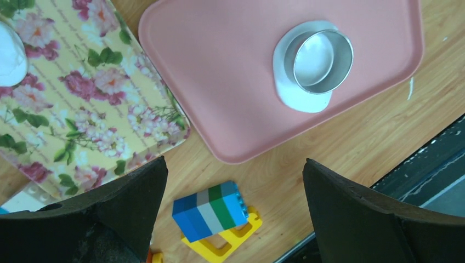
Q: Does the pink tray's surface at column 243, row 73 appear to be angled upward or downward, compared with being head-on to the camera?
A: down
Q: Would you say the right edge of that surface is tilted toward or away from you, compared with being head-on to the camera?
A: away
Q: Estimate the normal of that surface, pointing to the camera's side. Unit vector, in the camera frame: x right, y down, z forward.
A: (0.13, 0.43, -0.89)
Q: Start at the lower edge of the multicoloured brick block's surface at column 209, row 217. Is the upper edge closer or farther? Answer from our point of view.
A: closer
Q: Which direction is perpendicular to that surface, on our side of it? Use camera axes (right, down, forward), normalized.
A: (0.13, 0.42, -0.90)
